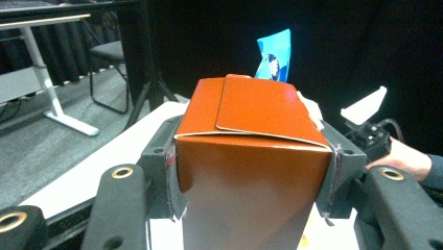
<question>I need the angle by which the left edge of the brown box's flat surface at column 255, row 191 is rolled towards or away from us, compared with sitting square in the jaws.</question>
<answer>2° away from us.</answer>
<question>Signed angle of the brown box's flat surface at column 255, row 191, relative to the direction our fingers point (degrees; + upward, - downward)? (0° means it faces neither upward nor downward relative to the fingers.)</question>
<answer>-9</answer>
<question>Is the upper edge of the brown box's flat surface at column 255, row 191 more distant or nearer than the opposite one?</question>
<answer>Nearer.</answer>
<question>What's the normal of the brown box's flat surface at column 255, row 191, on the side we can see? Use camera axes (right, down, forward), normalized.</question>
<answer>(-0.04, 0.44, -0.90)</answer>
